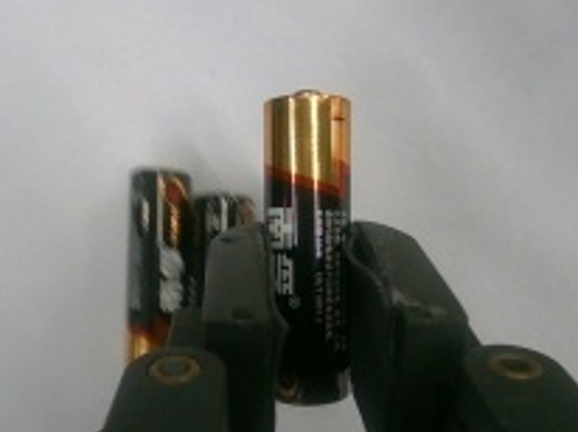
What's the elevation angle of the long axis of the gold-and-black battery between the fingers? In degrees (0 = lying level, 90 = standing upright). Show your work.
Ends: upper (x=306, y=90); lower (x=319, y=402)
Axis, lower to upper (right, down, forward): x=-0.05, y=-0.99, z=-0.15
Up: x=-0.05, y=-0.12, z=-0.99
Result: 16 degrees.
